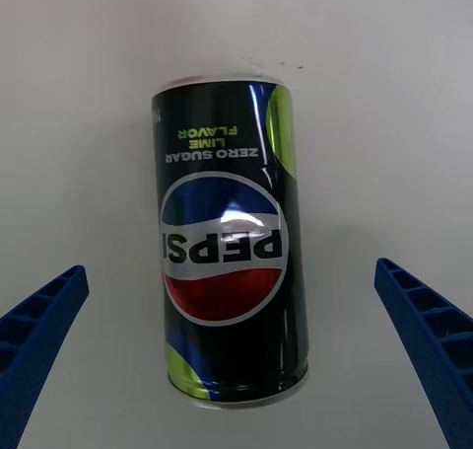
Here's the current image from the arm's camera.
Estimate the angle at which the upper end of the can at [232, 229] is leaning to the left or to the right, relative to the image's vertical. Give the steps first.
Ends: upper [226, 76]; lower [238, 404]
Result: Left by 2 degrees.

